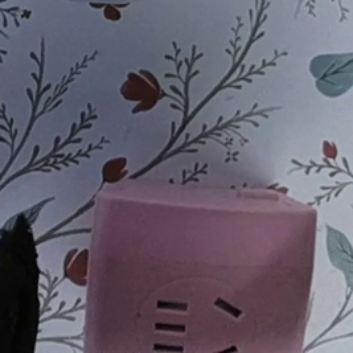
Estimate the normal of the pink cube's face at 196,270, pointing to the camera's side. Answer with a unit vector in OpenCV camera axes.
x=-0.03, y=0.06, z=-1.00
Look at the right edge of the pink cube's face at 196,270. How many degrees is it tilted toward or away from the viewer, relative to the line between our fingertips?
Away from the viewer by 3 degrees
